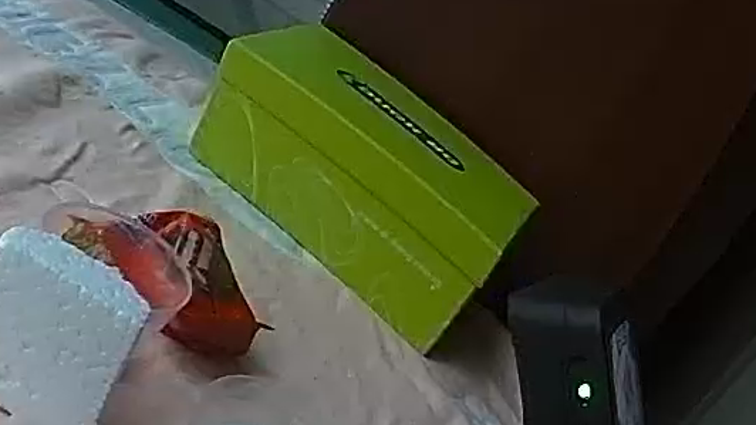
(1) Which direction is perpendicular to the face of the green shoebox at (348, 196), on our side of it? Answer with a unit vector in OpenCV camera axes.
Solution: (-0.35, 0.23, -0.91)
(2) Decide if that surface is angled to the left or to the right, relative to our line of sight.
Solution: Left.
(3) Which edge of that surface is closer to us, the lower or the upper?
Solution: Upper.
